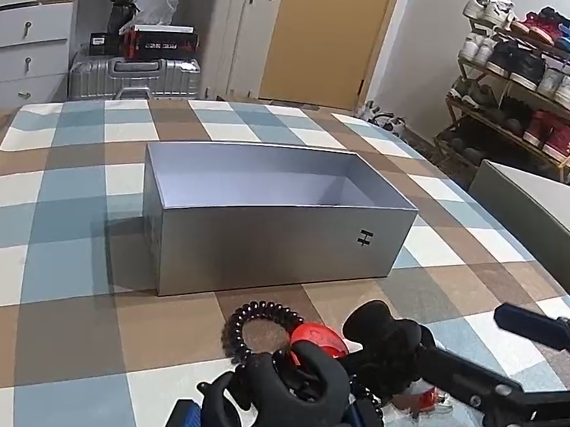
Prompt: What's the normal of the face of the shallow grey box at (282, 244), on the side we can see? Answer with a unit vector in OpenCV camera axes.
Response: (0.37, 0.53, -0.76)

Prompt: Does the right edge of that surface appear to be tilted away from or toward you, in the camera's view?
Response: away

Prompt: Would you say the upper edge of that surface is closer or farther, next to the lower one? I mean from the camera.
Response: closer

